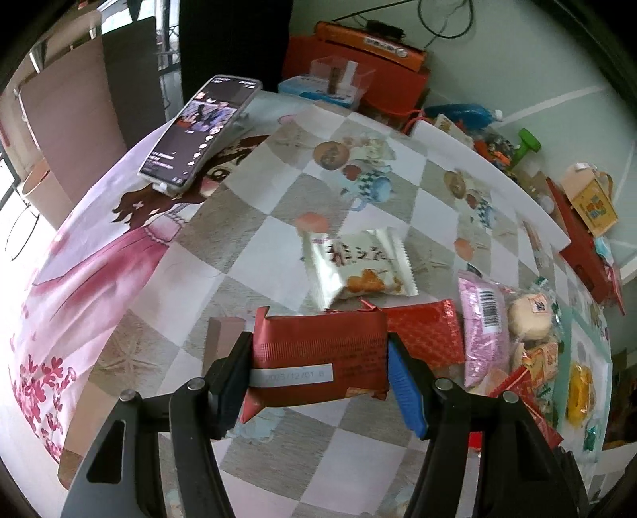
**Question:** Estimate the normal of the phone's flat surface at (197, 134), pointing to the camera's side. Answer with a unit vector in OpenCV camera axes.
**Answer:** (0.08, -0.16, -0.98)

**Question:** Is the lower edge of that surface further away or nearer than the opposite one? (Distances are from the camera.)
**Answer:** Nearer.

